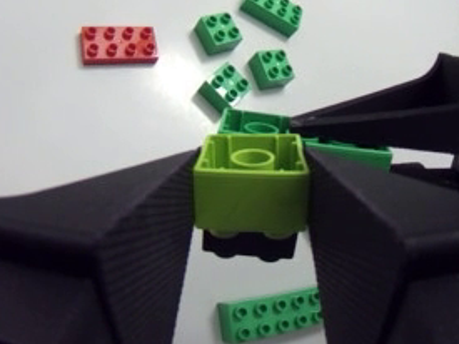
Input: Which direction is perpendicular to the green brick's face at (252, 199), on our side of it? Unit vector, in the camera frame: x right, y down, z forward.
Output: (-0.05, 0.43, -0.90)
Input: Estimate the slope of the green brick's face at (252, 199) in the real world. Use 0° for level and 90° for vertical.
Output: 49 degrees
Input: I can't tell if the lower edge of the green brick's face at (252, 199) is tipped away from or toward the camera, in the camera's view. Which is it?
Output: Away
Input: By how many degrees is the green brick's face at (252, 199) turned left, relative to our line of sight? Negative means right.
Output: 0
